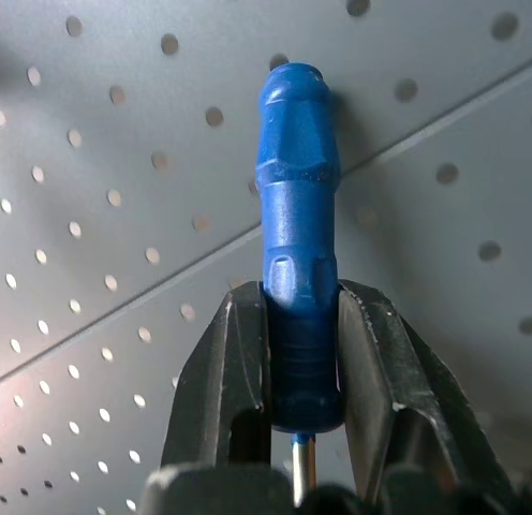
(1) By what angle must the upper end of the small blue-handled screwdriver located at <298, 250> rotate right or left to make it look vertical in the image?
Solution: turn it 2° right
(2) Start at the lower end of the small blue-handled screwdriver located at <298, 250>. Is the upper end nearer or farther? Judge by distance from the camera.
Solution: farther
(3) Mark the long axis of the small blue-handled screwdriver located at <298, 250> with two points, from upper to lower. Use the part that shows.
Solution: <292, 62> and <304, 435>
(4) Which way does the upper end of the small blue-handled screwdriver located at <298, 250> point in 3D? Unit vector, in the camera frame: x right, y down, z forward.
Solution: (-0.02, -0.99, 0.17)
